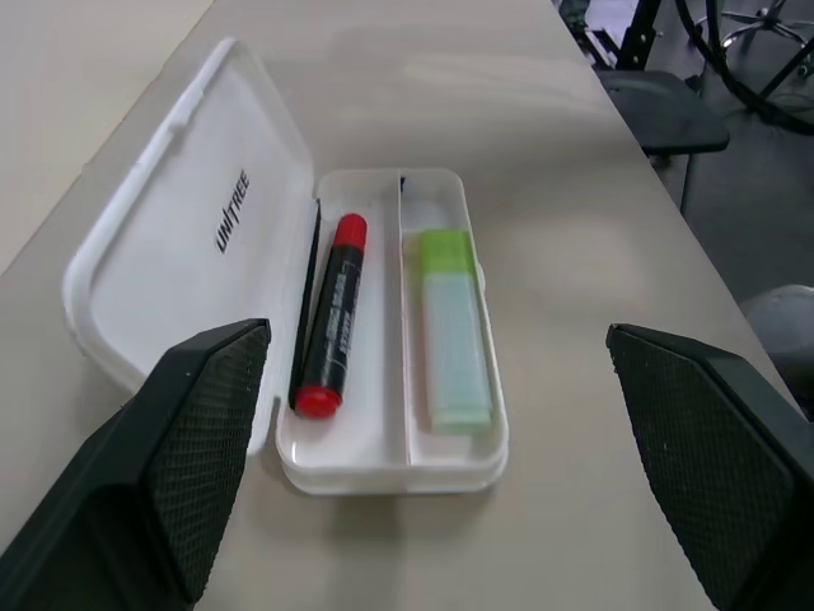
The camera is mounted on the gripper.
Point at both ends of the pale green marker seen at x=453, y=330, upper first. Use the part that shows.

x=444, y=229 and x=462, y=434

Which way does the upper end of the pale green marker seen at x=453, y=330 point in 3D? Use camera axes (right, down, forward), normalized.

[-0.01, -0.77, 0.64]

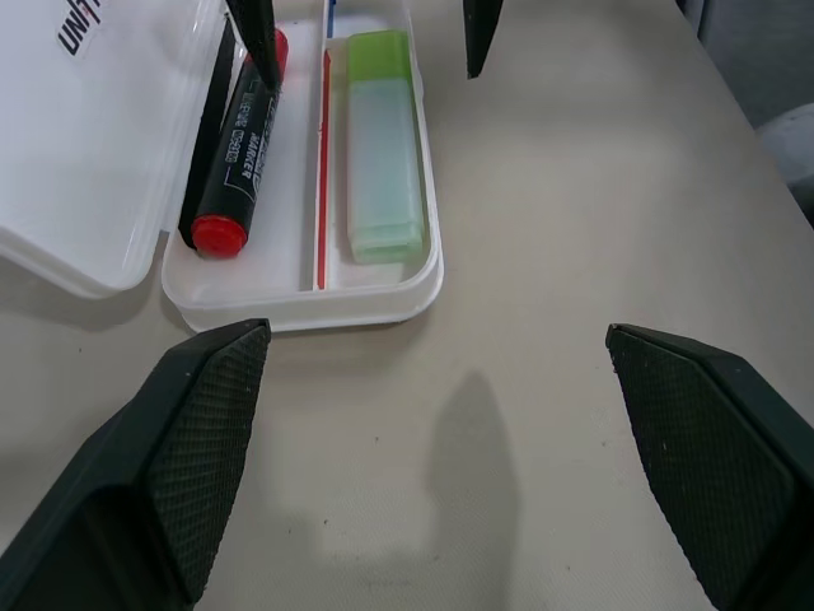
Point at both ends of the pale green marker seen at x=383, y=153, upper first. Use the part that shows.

x=377, y=31 and x=387, y=262

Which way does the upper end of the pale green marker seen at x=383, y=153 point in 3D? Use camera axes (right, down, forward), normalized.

[-0.06, -0.87, 0.49]

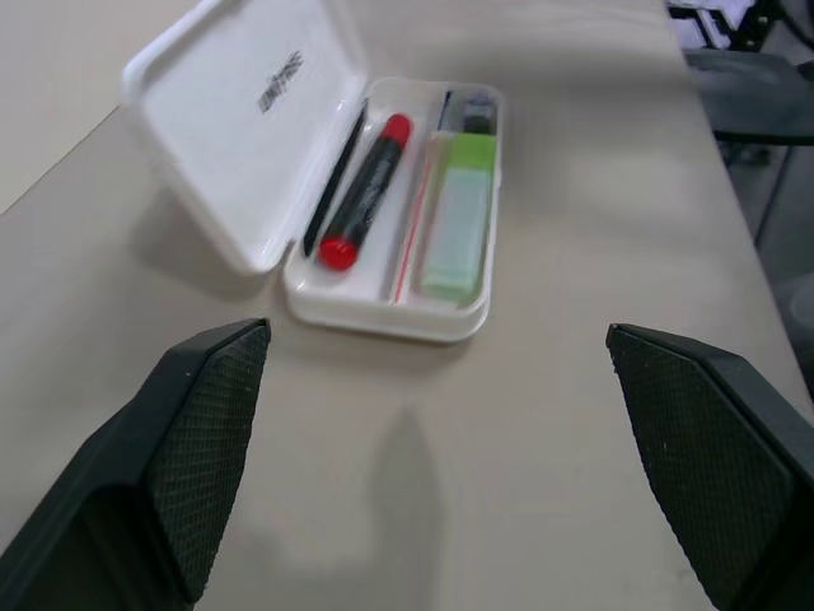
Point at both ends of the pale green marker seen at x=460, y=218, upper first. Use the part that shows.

x=475, y=133 and x=445, y=300

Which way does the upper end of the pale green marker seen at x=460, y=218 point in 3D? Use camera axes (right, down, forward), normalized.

[0.18, -0.78, 0.60]

